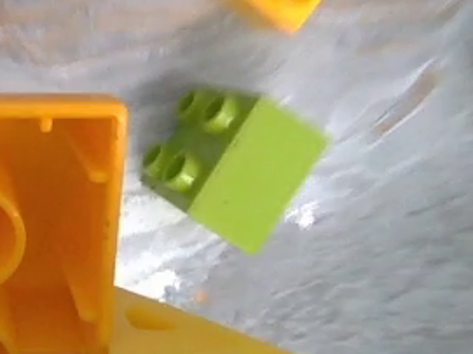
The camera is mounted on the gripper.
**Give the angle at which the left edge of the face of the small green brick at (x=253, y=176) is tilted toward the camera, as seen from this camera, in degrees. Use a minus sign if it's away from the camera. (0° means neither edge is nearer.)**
27

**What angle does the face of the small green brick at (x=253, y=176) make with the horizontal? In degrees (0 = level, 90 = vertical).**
0 deg

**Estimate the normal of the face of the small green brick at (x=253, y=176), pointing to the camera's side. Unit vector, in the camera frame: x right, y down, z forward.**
[0.43, 0.18, -0.88]

